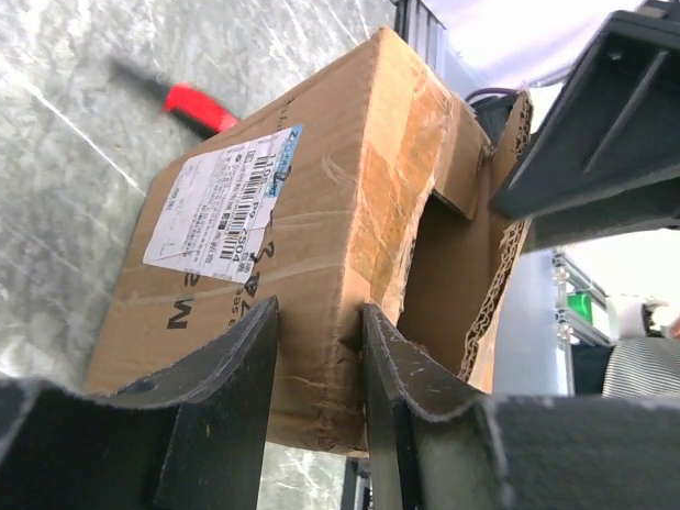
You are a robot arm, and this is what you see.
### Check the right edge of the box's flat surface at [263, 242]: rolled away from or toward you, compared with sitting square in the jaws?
Toward me

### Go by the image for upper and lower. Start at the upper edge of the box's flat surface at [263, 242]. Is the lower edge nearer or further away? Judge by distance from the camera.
Nearer

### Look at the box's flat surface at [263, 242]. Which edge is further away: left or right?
The left edge

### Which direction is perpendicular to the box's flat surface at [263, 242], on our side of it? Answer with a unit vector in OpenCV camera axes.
(-0.68, -0.33, -0.65)

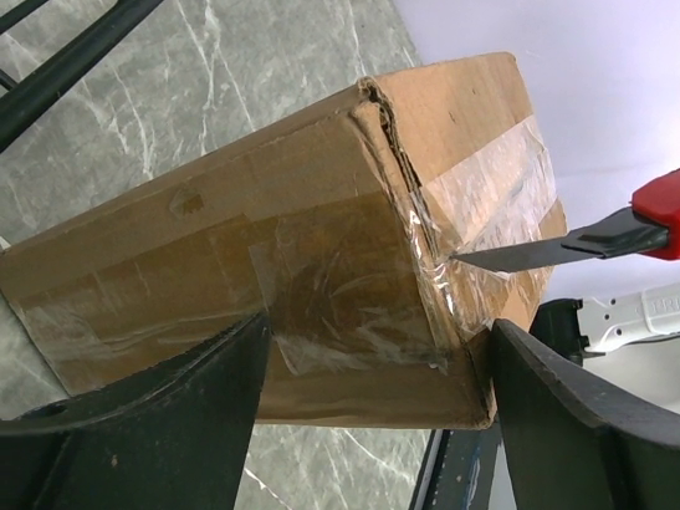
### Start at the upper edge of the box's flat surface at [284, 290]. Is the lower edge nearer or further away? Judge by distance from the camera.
Further away

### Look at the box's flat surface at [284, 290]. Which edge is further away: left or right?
The left edge

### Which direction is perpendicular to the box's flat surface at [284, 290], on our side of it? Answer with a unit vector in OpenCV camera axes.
(-0.51, 0.38, -0.77)

